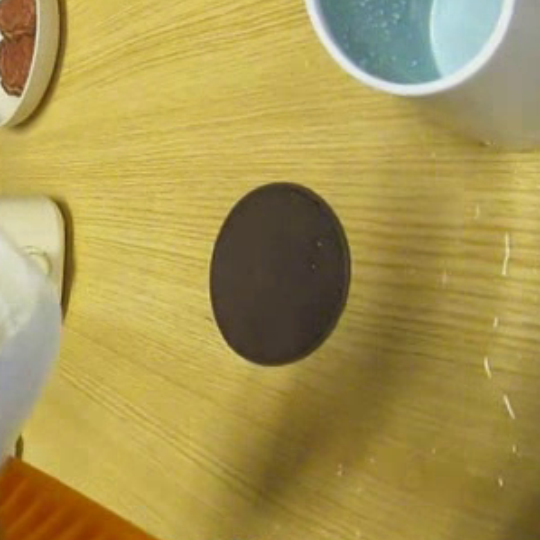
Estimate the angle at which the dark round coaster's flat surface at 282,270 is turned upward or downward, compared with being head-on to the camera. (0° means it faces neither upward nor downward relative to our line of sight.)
1° up
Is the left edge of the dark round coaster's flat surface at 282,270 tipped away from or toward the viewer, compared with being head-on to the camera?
away
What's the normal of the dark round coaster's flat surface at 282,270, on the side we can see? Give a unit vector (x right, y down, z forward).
[-0.64, -0.02, -0.77]
